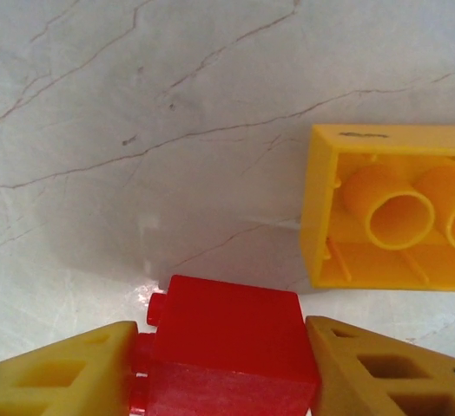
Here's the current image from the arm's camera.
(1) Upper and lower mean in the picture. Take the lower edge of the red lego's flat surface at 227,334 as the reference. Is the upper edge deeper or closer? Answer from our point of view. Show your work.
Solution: Normal (right, down, forward): (0.13, -0.90, -0.42)
Result: deeper
